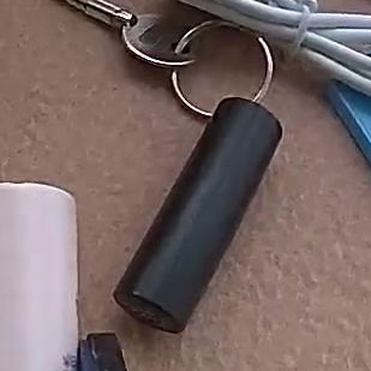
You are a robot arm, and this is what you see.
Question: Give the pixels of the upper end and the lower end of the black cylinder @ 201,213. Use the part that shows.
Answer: 255,102 and 144,323

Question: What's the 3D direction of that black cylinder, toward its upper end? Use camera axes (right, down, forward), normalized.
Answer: x=0.43, y=-0.82, z=0.39

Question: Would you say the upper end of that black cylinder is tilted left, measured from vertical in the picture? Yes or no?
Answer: no

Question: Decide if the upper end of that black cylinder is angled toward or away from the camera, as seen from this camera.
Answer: away from the camera

